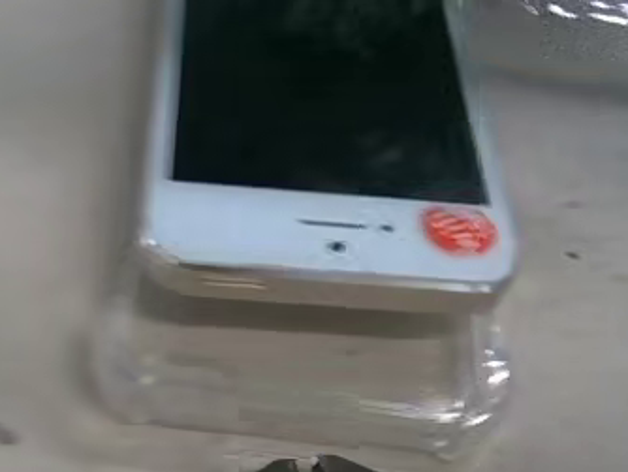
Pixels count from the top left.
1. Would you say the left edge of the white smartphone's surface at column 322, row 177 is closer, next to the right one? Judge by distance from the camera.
Yep.
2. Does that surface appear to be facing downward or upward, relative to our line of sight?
Up.
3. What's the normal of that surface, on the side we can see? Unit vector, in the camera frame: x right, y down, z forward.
x=0.17, y=-0.71, z=-0.69
